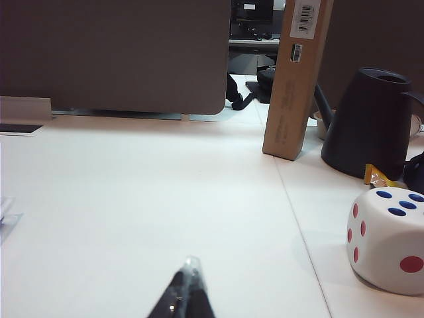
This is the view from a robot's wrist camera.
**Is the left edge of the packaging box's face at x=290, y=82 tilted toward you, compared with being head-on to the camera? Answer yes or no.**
no

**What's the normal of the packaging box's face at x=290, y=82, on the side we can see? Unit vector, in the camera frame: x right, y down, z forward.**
x=-0.52, y=0.33, z=-0.79

